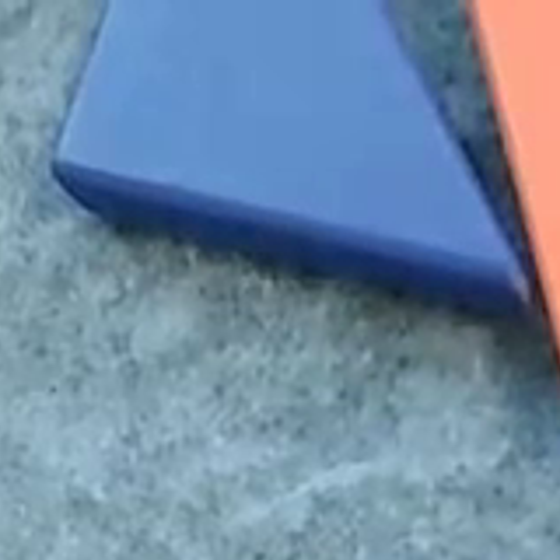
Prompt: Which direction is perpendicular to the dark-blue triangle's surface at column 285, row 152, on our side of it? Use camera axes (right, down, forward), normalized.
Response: [-0.32, -0.36, -0.87]

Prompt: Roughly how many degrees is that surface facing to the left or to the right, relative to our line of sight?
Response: To the left by 20°.

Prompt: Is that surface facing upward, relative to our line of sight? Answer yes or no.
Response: Yes.

